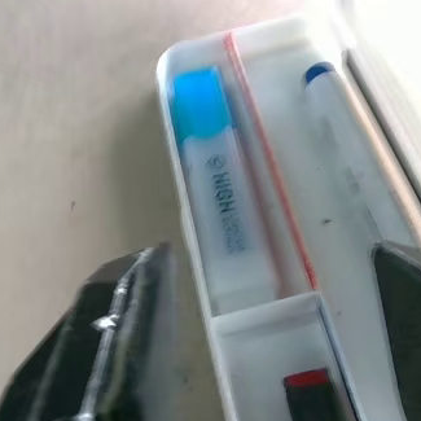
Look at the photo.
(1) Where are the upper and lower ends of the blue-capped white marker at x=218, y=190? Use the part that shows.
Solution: x=188, y=72 and x=247, y=307
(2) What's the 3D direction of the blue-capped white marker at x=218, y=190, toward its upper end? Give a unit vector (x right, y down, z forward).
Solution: x=-0.21, y=-0.89, z=0.40
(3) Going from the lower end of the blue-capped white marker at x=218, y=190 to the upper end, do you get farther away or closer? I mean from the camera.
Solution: Farther away
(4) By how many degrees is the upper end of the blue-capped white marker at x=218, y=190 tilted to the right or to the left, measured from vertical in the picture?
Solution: 14° left
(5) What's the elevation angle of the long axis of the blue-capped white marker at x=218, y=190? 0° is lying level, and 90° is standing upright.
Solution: 8°
